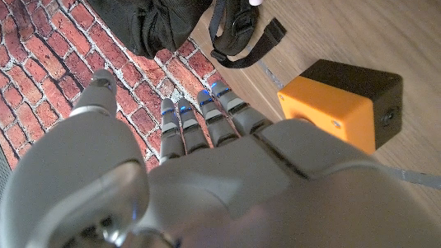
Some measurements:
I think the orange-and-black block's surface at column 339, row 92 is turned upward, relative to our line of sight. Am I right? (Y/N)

Y

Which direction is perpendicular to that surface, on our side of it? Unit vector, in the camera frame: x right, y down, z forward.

x=-0.39, y=-0.65, z=-0.65

